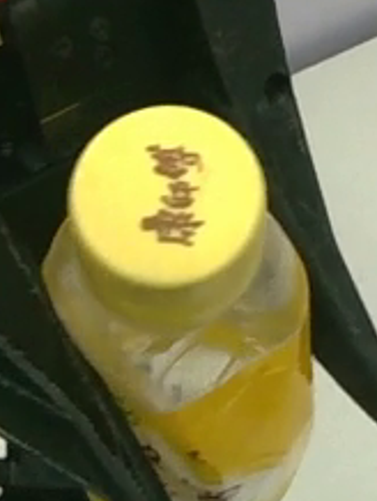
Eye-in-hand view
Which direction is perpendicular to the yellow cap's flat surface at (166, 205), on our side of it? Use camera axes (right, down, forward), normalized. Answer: [-0.02, -0.31, -0.95]
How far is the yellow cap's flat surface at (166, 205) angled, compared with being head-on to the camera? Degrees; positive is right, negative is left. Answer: -2
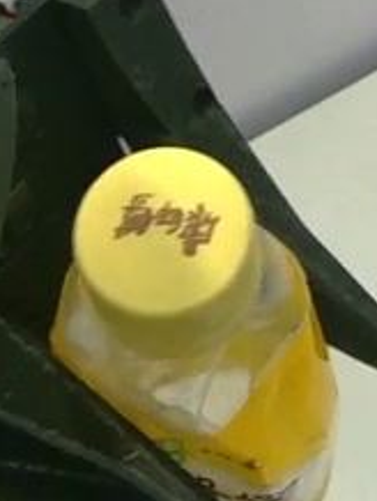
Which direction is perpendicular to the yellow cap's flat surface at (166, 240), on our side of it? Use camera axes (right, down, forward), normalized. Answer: [-0.10, -0.32, -0.94]
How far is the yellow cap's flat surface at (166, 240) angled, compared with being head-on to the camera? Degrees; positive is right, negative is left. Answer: -7
